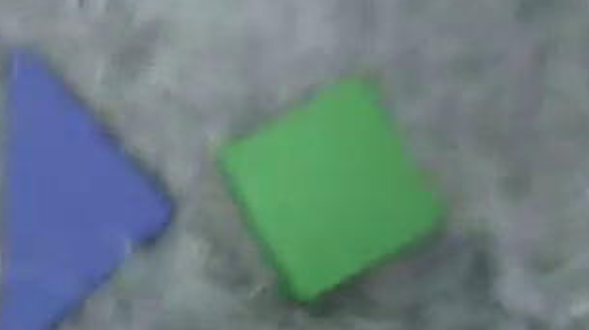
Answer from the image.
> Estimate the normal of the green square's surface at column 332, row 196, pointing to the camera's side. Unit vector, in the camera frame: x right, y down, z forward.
(0.24, -0.20, -0.95)
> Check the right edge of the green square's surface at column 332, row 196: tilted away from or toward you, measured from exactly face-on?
away
